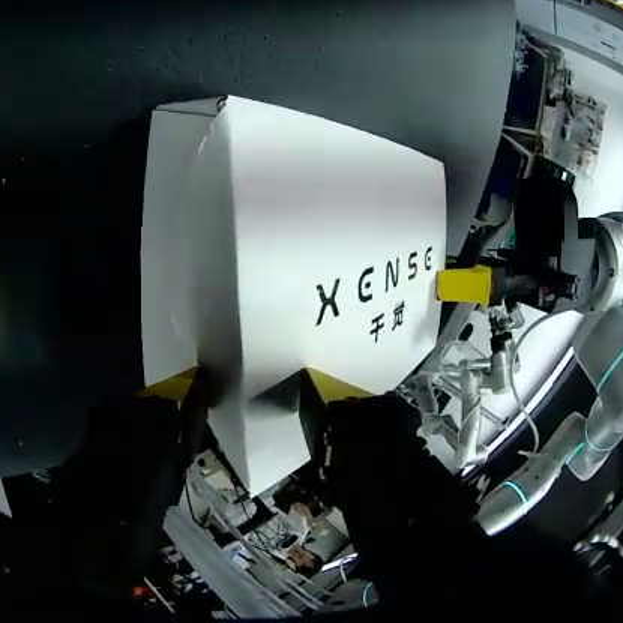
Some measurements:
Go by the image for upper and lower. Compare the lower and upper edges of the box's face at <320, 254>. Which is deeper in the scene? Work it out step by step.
Normal (right, down, forward): [0.77, 0.24, -0.59]
Result: The lower edge.

